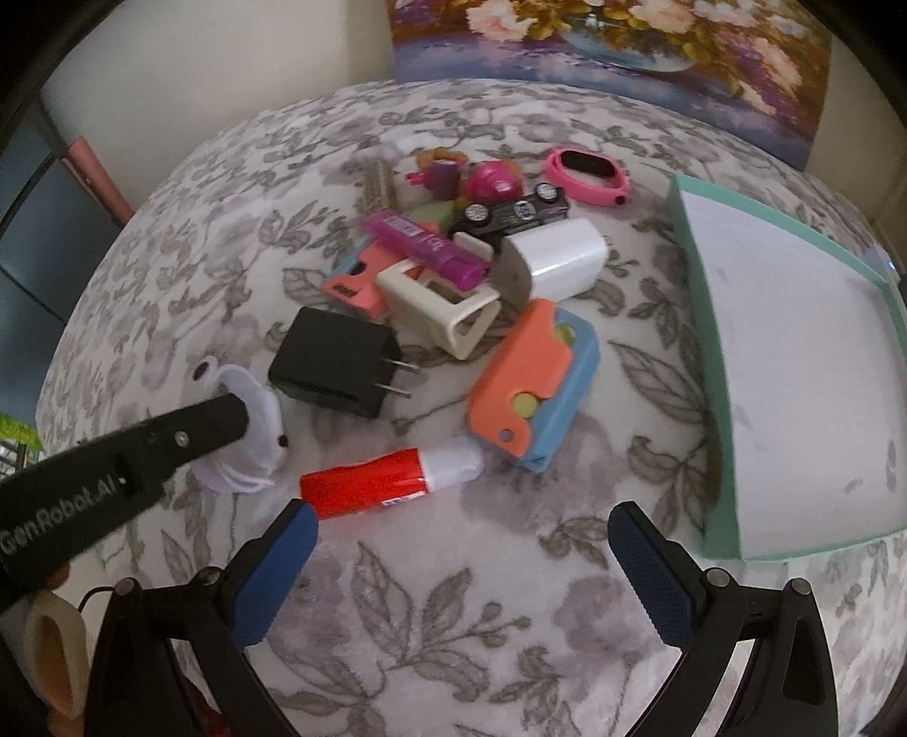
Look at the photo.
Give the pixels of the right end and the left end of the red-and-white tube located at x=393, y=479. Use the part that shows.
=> x=483, y=454 and x=302, y=501
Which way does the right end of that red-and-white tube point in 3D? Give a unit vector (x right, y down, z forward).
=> [0.96, -0.24, 0.15]
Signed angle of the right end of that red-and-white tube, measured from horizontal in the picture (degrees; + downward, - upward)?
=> -15
